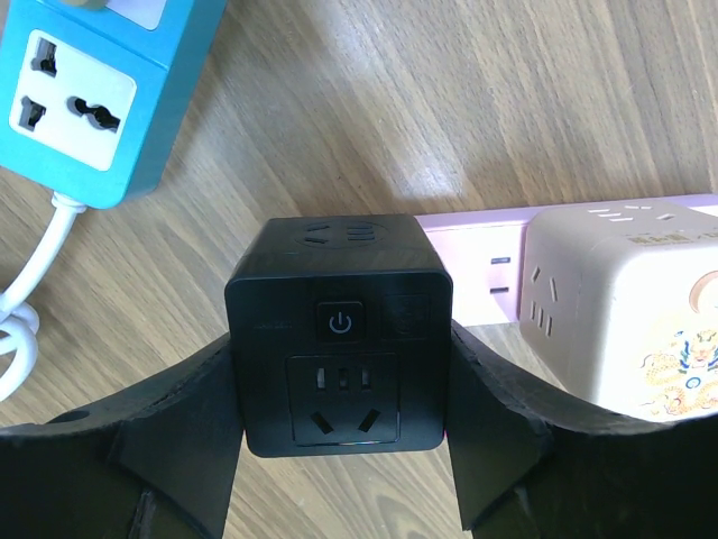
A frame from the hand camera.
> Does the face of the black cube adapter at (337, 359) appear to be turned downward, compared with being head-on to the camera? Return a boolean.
True
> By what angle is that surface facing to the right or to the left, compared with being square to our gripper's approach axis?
Right by 3°.
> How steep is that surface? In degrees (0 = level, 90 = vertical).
1°.
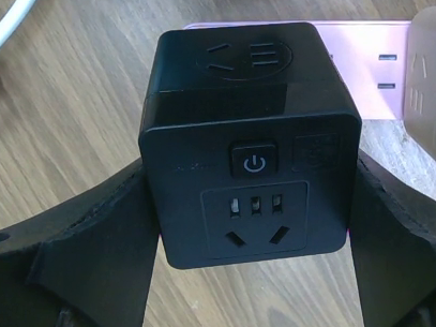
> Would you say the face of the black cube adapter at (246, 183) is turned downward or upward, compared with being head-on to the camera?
Down.
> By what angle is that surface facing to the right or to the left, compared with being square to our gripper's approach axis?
Right by 6°.
